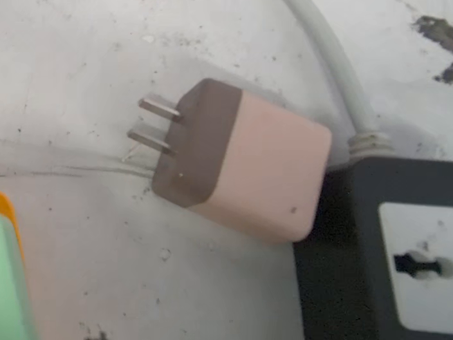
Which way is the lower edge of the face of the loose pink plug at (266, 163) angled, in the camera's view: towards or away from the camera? Towards the camera.
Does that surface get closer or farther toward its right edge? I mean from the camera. Farther.
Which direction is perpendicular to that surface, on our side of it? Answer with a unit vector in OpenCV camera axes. [0.46, -0.19, -0.87]
